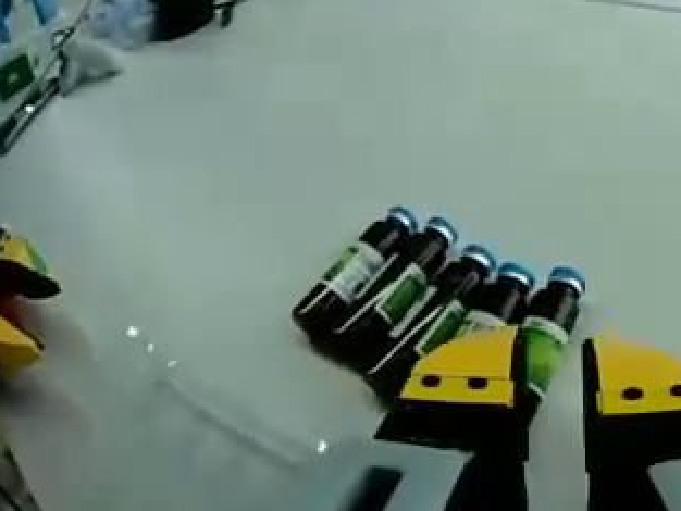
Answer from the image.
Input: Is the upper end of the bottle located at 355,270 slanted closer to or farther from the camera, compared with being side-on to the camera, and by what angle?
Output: farther by 19 degrees
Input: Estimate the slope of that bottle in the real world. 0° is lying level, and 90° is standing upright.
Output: 0 degrees
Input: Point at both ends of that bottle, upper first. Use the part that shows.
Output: 408,211 and 303,329
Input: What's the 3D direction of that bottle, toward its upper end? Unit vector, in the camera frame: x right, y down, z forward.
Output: (0.66, -0.68, 0.32)
